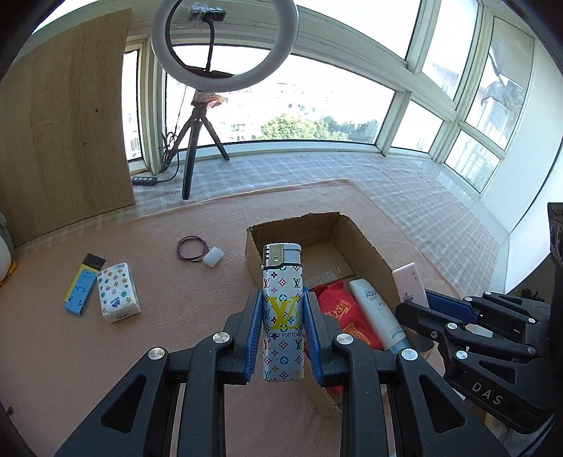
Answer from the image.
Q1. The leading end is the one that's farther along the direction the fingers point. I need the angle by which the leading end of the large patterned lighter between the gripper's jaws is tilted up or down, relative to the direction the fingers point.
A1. 55° up

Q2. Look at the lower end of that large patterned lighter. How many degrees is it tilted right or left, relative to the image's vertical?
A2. 1° right

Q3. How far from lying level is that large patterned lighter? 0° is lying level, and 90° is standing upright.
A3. 23°

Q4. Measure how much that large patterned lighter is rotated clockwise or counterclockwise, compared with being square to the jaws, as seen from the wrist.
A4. 1° counterclockwise

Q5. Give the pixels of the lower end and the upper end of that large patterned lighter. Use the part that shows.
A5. (284, 380) and (282, 243)

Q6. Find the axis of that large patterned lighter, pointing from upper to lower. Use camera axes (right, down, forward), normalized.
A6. x=0.02, y=0.92, z=-0.38

